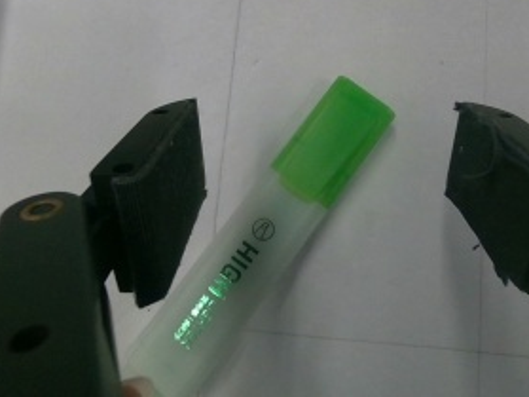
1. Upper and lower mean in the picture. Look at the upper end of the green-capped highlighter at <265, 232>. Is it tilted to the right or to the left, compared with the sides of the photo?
right
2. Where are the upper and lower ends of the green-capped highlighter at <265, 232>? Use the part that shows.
<369, 95> and <146, 391>
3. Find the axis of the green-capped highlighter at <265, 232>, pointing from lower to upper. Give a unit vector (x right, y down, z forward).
x=0.61, y=-0.80, z=-0.03
